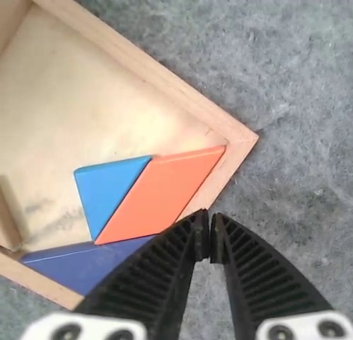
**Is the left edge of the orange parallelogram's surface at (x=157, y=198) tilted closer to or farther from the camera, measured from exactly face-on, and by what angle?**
5° farther from the camera

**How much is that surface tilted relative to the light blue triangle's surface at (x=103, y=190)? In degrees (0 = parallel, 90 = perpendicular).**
3°

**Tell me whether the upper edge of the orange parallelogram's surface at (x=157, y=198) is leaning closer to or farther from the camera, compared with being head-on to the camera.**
Closer to the camera

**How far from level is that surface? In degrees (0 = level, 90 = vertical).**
1°

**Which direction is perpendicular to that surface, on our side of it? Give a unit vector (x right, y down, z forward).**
[-0.03, 0.19, -0.98]

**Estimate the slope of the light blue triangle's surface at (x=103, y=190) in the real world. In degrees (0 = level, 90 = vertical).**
2°

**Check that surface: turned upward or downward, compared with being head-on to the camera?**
Downward

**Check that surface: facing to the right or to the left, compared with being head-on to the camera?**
To the left

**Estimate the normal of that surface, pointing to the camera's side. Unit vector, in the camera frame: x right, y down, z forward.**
[-0.07, 0.18, -0.98]

